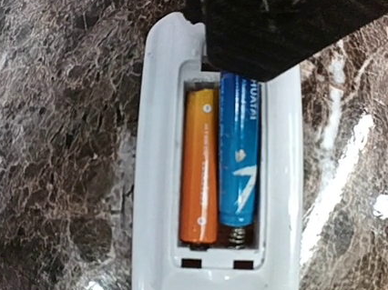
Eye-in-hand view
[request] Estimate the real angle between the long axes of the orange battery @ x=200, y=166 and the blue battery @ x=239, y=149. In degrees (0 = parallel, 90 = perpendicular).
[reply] 6°
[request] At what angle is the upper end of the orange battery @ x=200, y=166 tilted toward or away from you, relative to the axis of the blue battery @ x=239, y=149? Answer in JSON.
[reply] {"direction": "away", "degrees": 6}
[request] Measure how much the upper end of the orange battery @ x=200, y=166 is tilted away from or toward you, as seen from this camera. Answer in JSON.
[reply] {"direction": "away", "degrees": 7}
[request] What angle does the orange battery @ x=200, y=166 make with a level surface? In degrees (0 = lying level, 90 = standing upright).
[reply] 0°
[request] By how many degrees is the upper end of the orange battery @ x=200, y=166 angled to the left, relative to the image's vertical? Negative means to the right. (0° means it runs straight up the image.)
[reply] -1
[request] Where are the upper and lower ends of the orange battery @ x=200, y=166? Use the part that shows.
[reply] x=201, y=89 and x=198, y=244
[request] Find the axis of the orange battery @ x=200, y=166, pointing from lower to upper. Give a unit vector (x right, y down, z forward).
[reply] (0.02, -0.98, 0.19)
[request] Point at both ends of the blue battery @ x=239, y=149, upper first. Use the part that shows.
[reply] x=239, y=72 and x=237, y=226
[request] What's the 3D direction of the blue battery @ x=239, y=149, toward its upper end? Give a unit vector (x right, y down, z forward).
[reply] (0.02, -1.00, 0.09)
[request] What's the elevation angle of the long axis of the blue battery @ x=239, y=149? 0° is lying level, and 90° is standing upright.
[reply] 6°
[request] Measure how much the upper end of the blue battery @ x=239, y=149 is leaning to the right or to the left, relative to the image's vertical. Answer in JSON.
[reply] {"direction": "right", "degrees": 1}
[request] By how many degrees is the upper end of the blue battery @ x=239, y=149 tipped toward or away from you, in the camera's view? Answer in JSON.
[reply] {"direction": "away", "degrees": 5}
